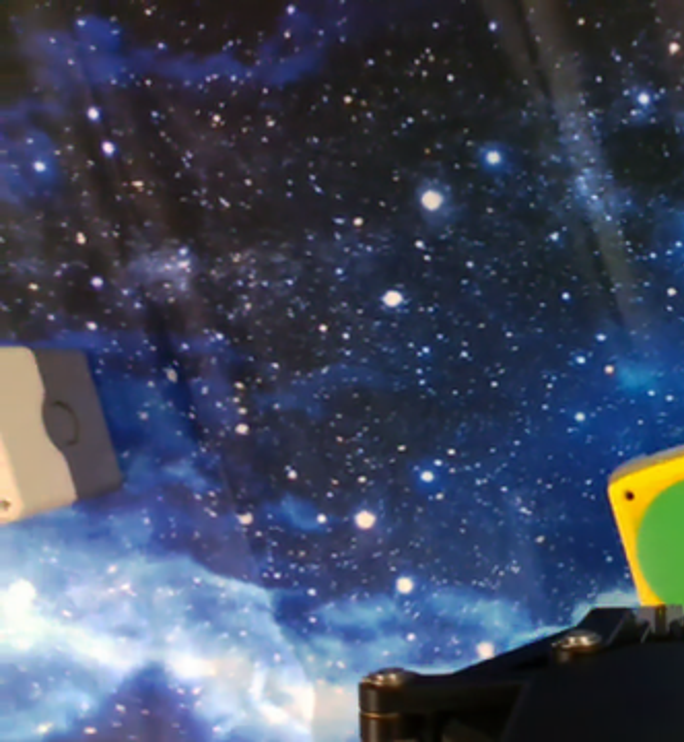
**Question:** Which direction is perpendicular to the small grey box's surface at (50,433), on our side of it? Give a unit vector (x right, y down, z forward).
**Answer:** (0.93, -0.26, -0.26)

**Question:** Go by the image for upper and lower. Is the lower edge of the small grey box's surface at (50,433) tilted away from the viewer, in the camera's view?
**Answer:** No

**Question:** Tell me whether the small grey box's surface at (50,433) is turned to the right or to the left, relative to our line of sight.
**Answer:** Right

